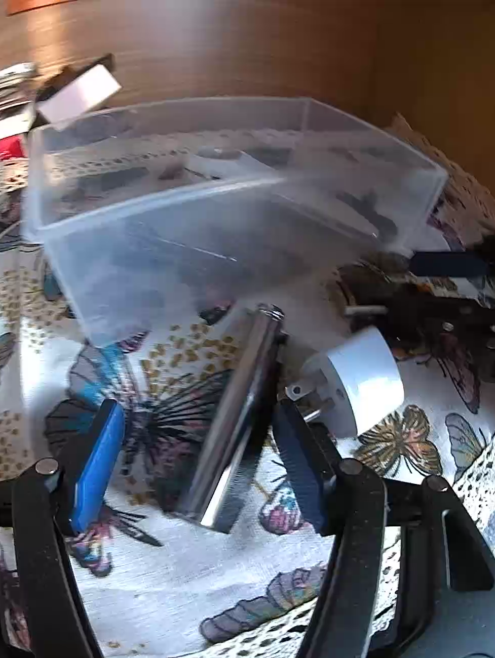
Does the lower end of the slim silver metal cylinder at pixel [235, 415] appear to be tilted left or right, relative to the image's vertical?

left

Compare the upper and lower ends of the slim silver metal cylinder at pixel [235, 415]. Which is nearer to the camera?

the lower end

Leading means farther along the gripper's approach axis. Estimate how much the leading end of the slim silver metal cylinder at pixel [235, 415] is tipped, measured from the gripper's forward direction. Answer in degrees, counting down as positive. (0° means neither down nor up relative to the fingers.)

-38

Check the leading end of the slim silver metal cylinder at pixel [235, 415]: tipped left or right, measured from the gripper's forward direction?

right

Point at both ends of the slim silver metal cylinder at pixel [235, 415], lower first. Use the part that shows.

[192, 521] and [272, 305]

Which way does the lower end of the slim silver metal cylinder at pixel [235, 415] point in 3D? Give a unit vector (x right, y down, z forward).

x=-0.28, y=0.74, z=-0.61

